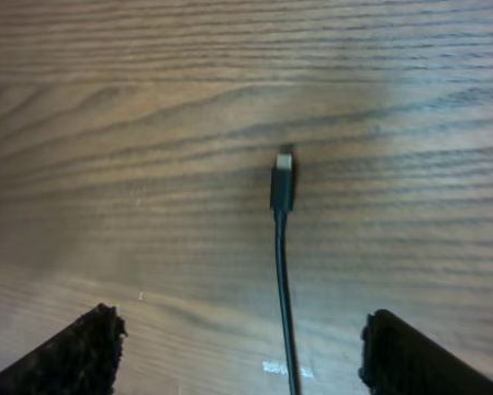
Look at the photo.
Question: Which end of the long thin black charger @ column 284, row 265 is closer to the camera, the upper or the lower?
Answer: Upper.

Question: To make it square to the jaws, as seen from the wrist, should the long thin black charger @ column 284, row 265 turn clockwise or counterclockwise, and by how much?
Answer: Turn it 4° CW.

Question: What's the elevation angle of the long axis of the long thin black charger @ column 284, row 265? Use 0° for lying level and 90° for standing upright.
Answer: 3°.

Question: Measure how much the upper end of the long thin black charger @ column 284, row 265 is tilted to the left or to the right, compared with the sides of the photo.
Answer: 3° left.

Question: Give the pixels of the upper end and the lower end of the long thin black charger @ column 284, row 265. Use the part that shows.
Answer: column 277, row 150 and column 290, row 394

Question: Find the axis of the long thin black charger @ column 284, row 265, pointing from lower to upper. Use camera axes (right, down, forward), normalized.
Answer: (-0.07, -0.98, -0.21)

